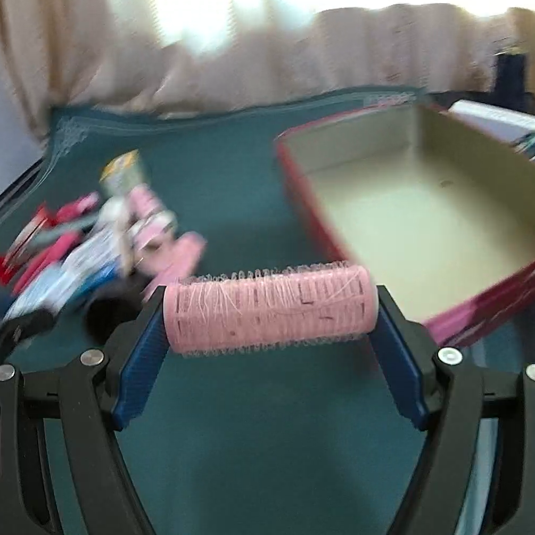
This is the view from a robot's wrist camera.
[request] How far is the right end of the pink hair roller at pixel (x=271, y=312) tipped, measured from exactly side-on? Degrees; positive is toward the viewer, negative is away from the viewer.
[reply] 1
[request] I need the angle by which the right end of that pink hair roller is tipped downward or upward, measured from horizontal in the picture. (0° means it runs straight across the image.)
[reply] 7° up.
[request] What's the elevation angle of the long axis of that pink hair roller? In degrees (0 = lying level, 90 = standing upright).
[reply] 7°.
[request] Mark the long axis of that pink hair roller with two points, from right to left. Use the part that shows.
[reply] (x=377, y=295) and (x=163, y=322)
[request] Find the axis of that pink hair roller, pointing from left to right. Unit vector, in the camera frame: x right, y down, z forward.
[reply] x=0.99, y=-0.13, z=-0.01
